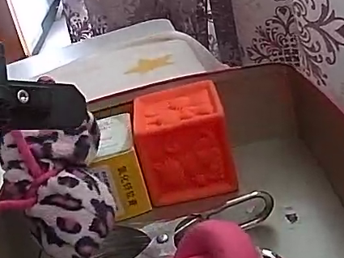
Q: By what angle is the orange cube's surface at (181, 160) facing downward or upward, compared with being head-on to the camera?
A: 28° down.
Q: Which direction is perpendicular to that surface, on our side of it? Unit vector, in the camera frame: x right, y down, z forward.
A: x=0.09, y=0.41, z=-0.91
